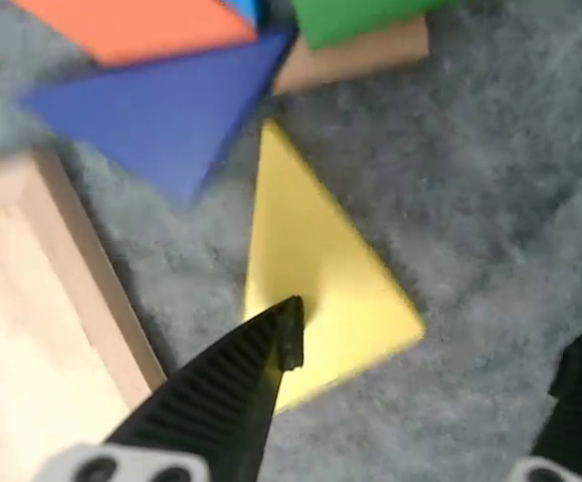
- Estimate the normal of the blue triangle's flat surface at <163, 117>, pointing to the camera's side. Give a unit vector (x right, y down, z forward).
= [-0.15, 0.33, -0.93]
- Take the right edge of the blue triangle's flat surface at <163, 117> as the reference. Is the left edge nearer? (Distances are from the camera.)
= No.
